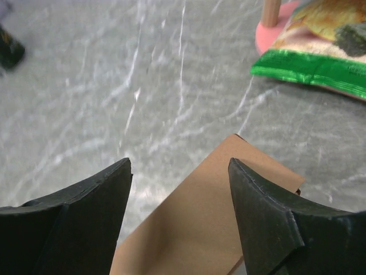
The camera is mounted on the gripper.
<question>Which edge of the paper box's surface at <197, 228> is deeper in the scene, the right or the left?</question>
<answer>Left</answer>
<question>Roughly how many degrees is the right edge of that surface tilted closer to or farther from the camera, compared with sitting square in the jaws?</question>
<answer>Closer by 14 degrees</answer>
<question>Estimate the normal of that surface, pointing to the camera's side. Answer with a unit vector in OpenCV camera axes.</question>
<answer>x=-0.26, y=-0.48, z=-0.84</answer>
